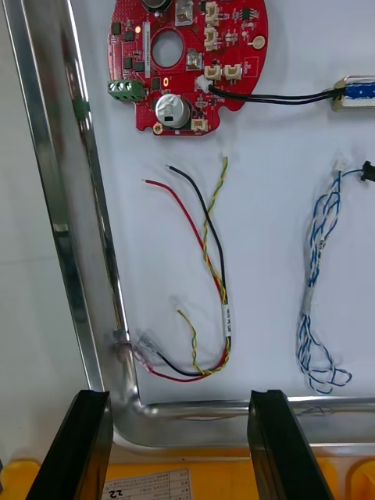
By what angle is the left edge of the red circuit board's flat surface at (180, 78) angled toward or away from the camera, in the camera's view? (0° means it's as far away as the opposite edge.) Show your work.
Normal (right, down, forward): x=-0.25, y=0.26, z=-0.93
Result: 16 degrees away.
